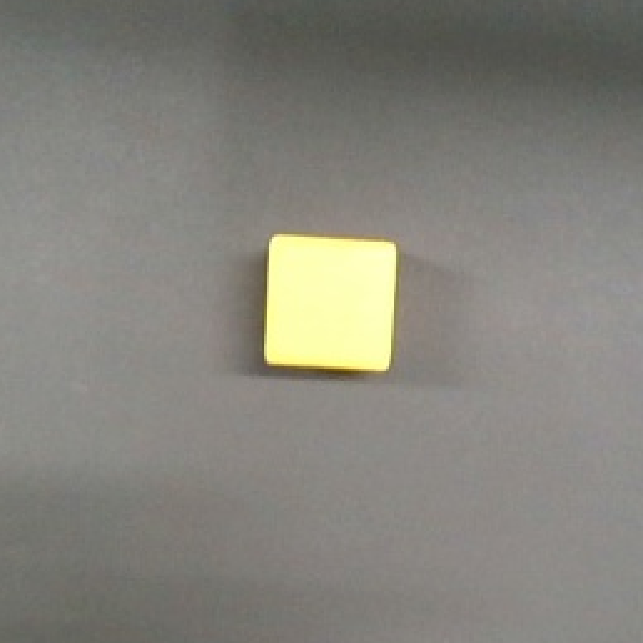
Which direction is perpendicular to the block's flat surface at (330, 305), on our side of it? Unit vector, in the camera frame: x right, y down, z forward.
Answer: [-0.02, 0.01, -1.00]
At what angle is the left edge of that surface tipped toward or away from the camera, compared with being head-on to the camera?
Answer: 1 degree away from the camera.
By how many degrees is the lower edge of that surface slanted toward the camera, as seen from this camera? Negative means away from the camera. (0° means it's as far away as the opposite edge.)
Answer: 0
